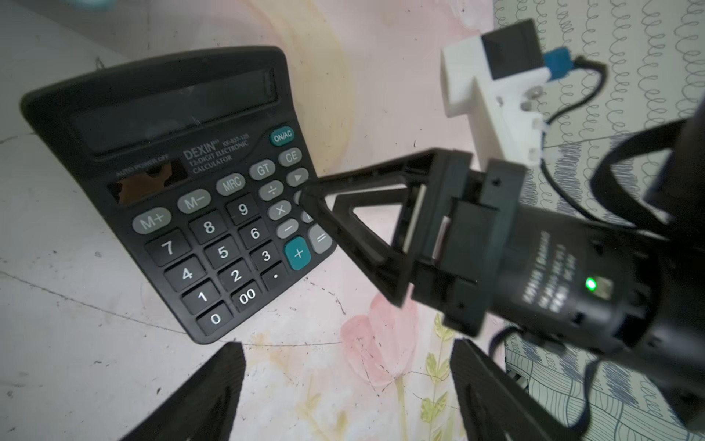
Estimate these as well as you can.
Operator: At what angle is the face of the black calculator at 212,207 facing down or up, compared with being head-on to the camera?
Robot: 6 deg down.
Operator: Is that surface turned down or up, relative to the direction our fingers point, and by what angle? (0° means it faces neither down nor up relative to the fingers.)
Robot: 18 deg up.
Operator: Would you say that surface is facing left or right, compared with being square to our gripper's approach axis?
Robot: Right.
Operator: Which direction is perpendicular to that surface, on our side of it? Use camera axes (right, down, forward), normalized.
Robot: (0.60, 0.14, -0.79)
